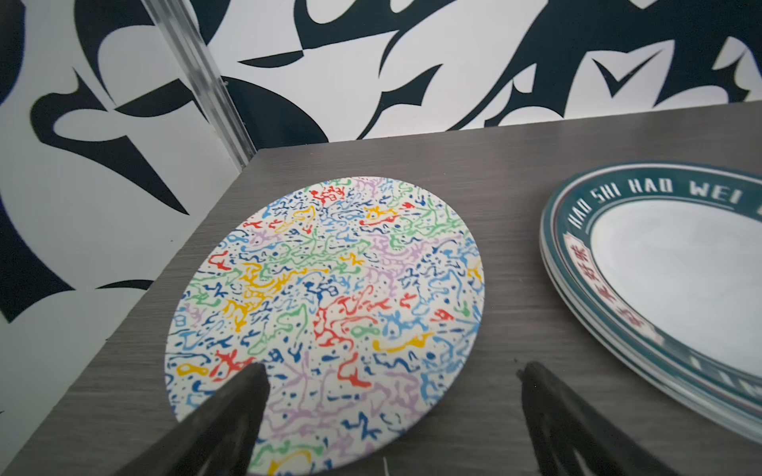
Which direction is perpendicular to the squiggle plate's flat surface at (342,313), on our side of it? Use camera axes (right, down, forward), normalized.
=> [-0.15, -0.71, -0.69]
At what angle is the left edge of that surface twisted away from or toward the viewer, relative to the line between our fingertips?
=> away by 7°
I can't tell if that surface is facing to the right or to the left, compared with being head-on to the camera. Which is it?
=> left
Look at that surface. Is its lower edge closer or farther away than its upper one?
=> closer
